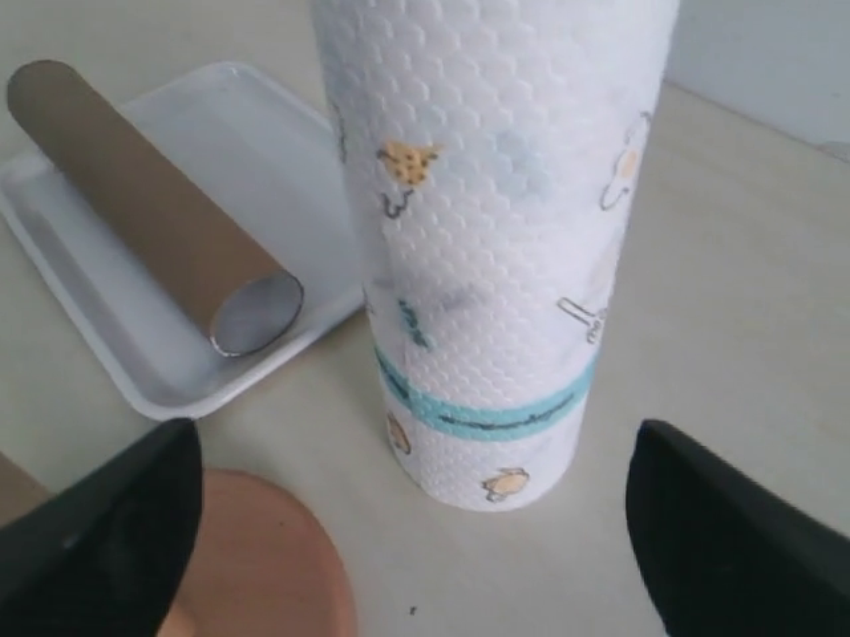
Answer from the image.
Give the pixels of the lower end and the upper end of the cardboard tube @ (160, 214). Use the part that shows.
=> (273, 341) and (27, 64)
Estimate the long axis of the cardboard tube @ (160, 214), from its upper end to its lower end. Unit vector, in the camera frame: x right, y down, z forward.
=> [0.65, 0.59, -0.47]
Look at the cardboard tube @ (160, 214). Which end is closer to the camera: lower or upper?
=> Lower
